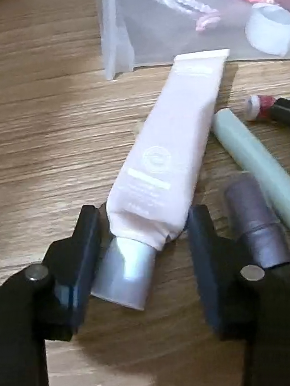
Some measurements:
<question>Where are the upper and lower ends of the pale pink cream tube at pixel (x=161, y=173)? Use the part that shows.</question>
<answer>(x=207, y=42) and (x=111, y=302)</answer>
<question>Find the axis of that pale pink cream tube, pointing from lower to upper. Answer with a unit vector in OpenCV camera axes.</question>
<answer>[0.32, -0.83, 0.46]</answer>
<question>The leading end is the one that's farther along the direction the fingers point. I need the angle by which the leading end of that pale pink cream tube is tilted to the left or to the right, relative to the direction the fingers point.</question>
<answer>23° to the right</answer>
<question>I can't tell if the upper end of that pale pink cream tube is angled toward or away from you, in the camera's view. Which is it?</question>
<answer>Away from me</answer>
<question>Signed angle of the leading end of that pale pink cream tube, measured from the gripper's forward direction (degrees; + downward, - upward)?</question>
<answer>-35</answer>
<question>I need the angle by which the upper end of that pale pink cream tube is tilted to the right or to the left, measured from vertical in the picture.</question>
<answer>20° to the right</answer>
